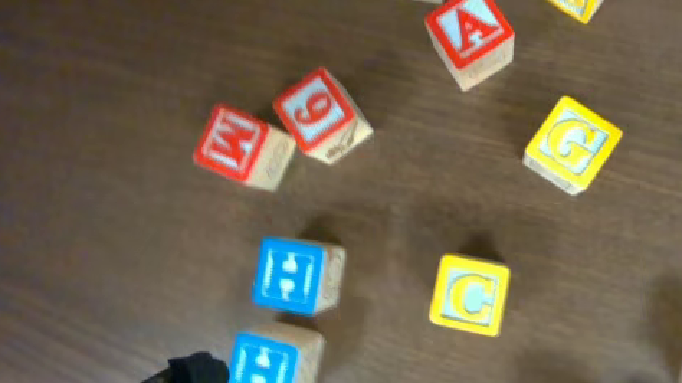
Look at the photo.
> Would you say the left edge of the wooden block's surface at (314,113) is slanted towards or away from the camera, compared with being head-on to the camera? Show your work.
Normal (right, down, forward): [-0.31, -0.09, -0.95]
Result: Away from the camera.
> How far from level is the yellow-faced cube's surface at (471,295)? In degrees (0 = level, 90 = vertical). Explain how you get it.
Normal (right, down, forward): [-0.35, -0.08, -0.93]
Up: [-0.34, -0.11, -0.93]
Result: 1 deg.
